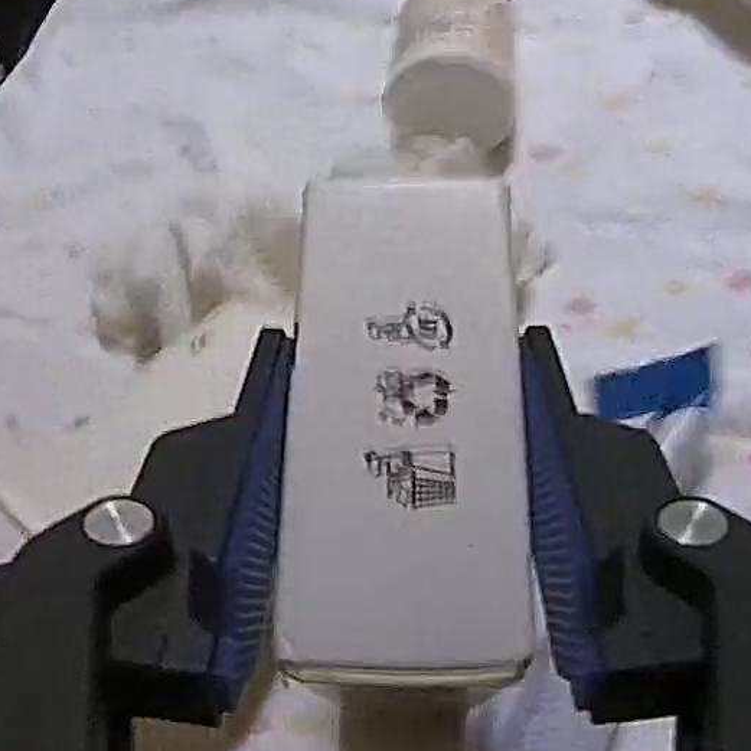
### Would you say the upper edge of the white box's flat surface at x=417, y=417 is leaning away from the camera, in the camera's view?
Yes.

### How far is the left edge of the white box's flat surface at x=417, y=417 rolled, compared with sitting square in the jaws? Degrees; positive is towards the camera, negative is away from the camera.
-4

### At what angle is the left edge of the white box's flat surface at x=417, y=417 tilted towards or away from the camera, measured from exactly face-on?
Away by 3 degrees.

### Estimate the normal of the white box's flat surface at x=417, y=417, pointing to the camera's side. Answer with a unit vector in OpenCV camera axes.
(-0.09, -0.42, -0.90)

